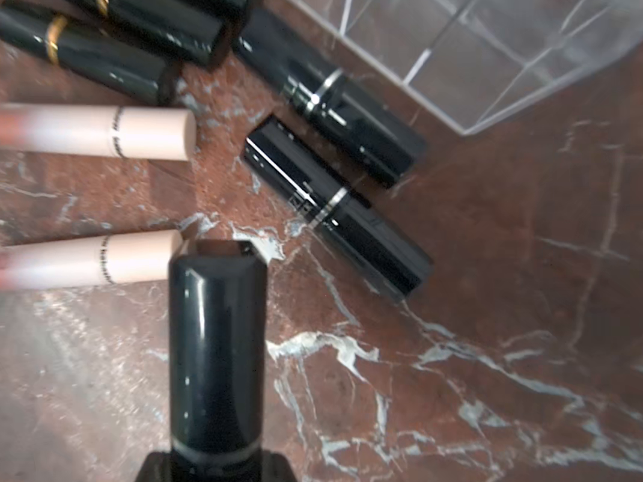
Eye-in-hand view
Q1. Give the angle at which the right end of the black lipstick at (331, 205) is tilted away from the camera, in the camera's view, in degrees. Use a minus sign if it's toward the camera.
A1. 2

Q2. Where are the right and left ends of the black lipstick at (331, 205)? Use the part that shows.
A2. (416, 288) and (253, 129)

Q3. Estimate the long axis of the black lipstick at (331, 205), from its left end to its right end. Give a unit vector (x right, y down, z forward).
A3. [0.72, 0.69, 0.07]

